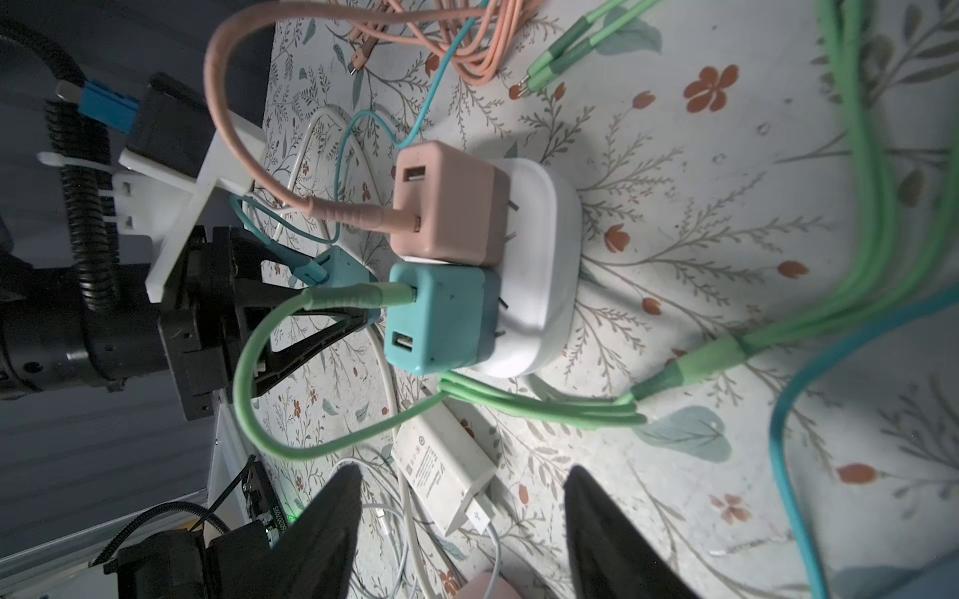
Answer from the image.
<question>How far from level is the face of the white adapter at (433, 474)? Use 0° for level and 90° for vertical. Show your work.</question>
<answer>Normal (right, down, forward): [-0.63, 0.01, -0.78]
Up: [-0.63, 0.02, -0.78]
Result: 1°</answer>
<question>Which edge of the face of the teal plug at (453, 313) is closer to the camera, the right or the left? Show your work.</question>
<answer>Normal (right, down, forward): [0.77, 0.13, -0.62]
Result: left</answer>
